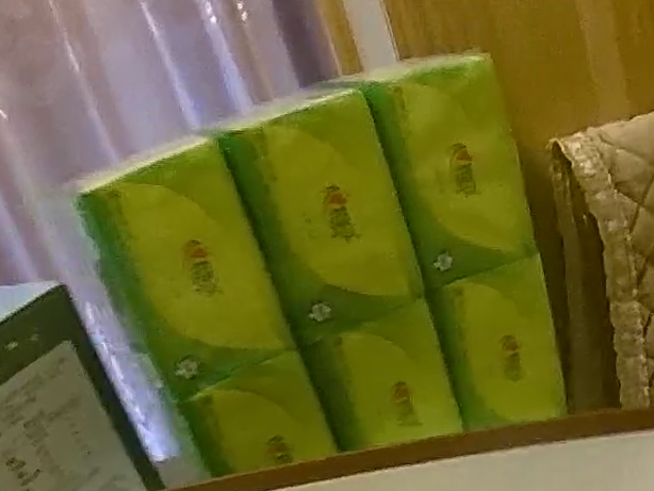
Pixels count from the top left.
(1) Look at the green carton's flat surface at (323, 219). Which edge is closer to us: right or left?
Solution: left
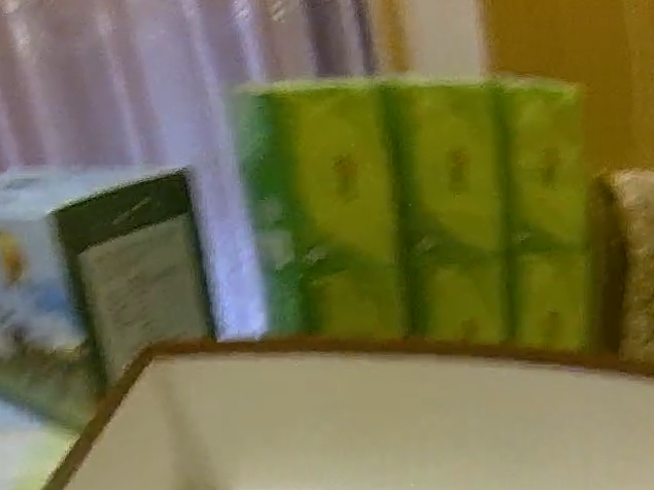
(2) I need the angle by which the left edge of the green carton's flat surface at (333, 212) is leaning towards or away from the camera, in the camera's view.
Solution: towards by 20°
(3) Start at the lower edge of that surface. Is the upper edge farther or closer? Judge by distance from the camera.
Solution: closer
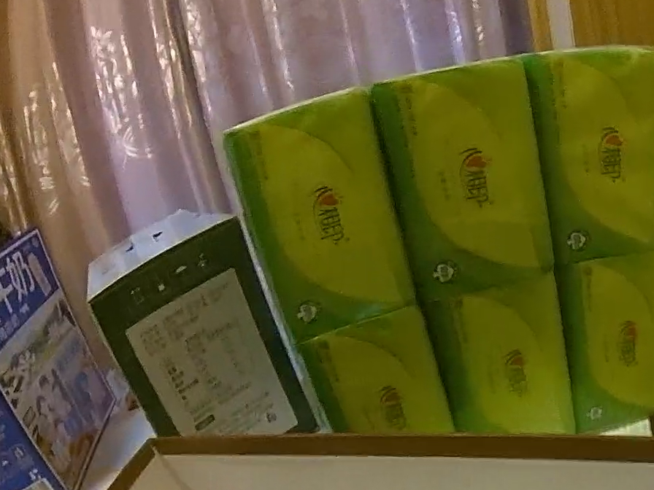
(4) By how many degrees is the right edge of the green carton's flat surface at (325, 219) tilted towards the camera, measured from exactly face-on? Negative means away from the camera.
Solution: 5
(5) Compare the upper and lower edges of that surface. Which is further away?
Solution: lower
